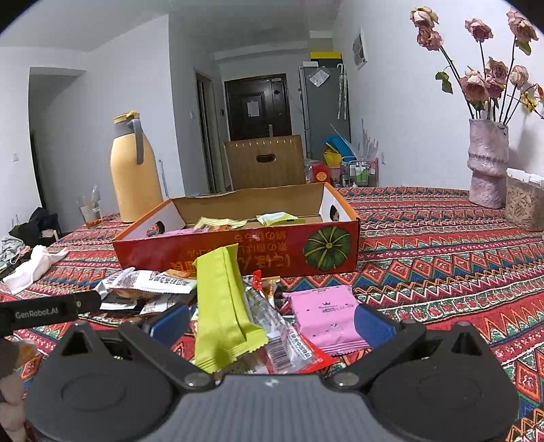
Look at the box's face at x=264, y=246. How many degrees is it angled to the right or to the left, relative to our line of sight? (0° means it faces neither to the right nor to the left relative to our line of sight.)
3° to the left
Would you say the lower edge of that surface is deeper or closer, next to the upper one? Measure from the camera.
deeper
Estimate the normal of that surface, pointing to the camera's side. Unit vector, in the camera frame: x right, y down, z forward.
x=-0.02, y=0.38, z=-0.92
